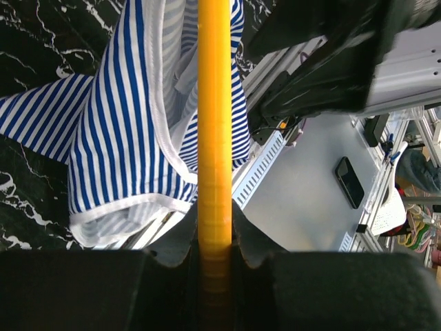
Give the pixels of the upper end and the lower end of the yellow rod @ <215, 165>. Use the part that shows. <213, 0> and <216, 327>
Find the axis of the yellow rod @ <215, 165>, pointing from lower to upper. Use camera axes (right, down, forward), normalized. [-0.01, -1.00, 0.04]
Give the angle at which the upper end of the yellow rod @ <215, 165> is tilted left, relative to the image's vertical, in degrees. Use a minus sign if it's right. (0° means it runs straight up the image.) 1
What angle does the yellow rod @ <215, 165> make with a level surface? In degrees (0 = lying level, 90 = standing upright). 3°
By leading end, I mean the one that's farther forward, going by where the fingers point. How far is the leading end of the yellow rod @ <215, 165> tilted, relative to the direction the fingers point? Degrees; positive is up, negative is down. 39
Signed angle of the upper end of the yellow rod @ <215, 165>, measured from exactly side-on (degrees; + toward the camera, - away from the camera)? -3
